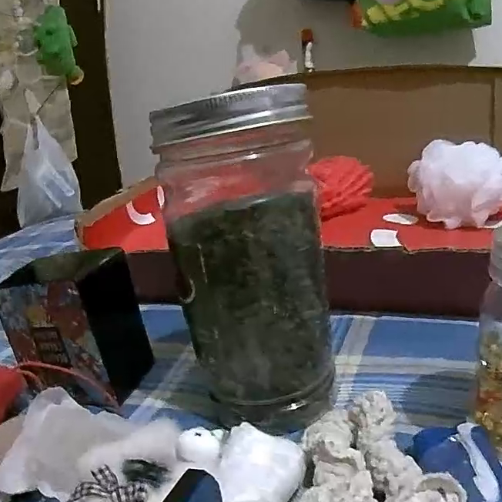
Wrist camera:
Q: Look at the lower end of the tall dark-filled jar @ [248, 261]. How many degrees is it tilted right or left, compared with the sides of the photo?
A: Right by 8 degrees.
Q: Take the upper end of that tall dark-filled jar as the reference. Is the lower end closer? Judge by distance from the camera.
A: No.
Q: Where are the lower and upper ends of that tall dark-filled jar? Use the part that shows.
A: [278, 433] and [231, 89]
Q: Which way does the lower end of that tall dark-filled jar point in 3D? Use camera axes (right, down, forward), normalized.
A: (0.14, 0.95, 0.29)
